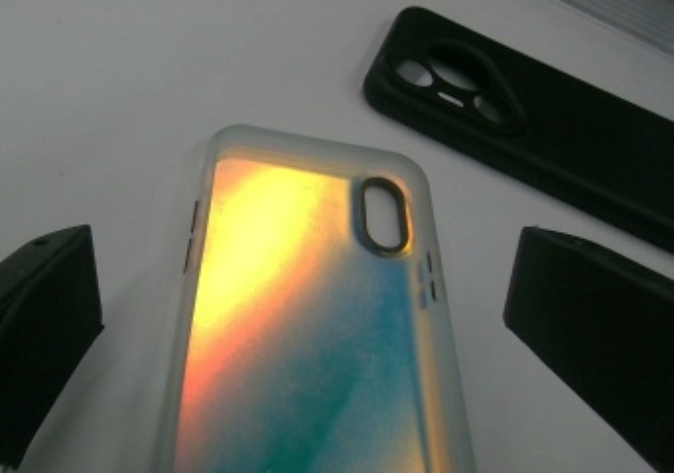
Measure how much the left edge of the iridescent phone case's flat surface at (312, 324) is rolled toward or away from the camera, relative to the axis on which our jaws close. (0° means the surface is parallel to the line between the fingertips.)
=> 11 deg toward the camera
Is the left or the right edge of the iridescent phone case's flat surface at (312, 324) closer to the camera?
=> The left edge
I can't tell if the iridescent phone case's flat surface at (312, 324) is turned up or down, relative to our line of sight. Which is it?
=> Up
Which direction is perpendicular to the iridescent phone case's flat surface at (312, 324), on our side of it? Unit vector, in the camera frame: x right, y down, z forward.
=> [0.34, -0.50, -0.80]
